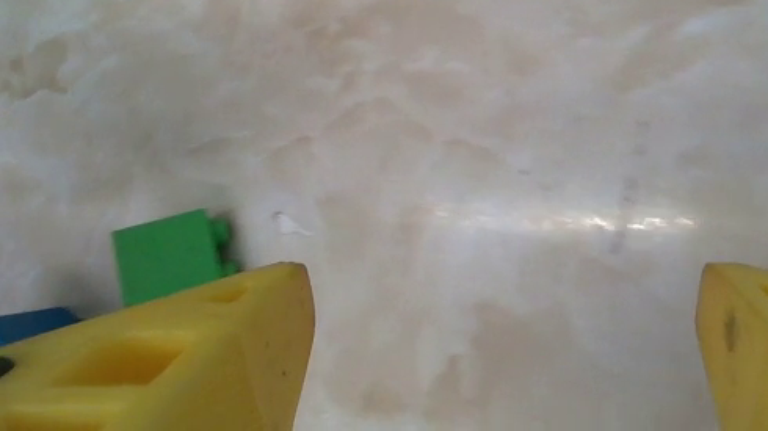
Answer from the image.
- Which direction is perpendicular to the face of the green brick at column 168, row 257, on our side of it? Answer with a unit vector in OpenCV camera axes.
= [0.20, -0.24, -0.95]
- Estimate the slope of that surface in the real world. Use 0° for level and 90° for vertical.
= 45 degrees.
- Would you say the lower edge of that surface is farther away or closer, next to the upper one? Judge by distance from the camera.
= Closer.
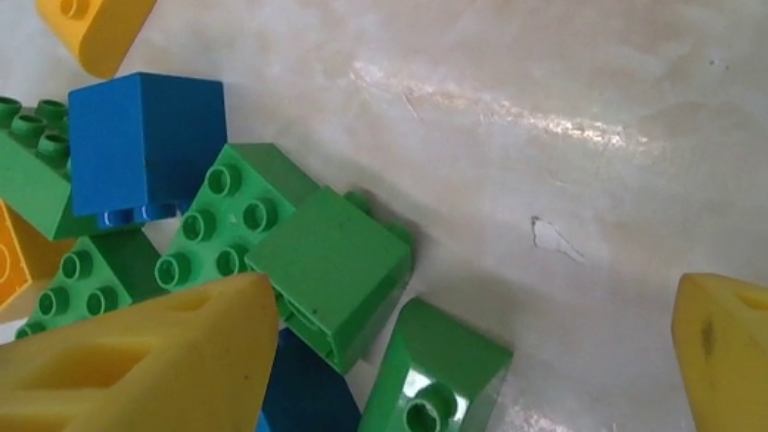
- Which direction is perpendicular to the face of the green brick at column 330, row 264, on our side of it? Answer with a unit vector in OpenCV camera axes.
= [-0.01, -0.51, -0.86]
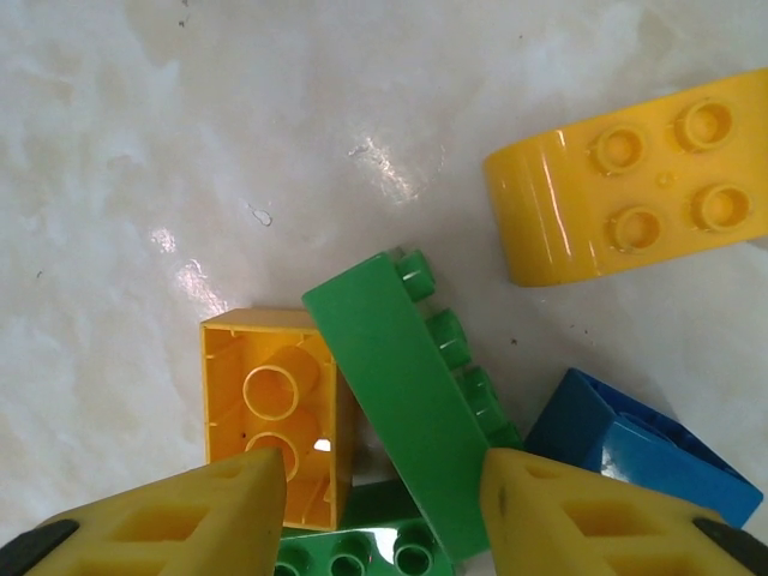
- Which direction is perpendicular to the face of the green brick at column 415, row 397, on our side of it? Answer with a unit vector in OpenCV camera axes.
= [-0.12, 0.12, -0.99]
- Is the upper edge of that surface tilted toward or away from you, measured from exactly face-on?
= Toward.
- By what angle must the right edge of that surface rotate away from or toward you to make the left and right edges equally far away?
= Turn it away from me by 4 degrees.
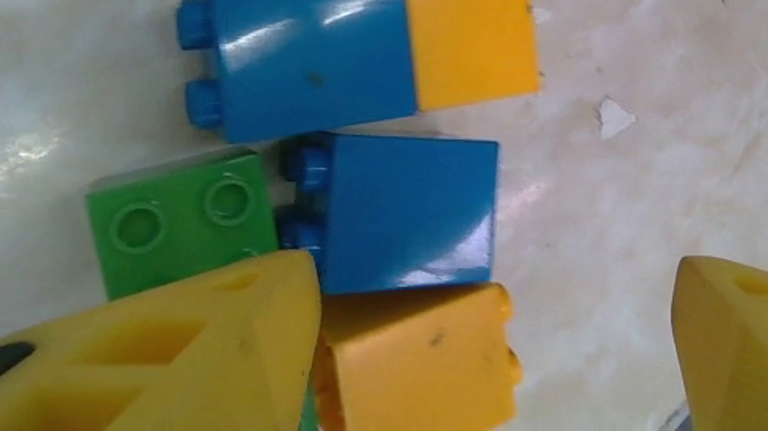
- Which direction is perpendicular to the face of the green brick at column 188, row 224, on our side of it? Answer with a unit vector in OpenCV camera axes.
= [0.33, 0.15, -0.93]
